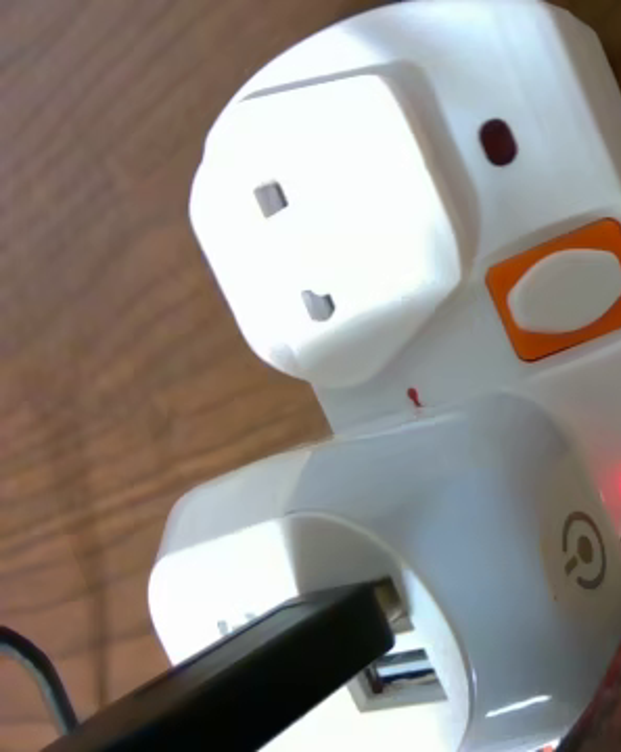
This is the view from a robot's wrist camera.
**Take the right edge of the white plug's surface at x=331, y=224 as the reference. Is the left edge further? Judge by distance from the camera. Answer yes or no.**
Yes

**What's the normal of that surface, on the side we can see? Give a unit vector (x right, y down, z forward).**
x=-0.72, y=0.20, z=-0.66

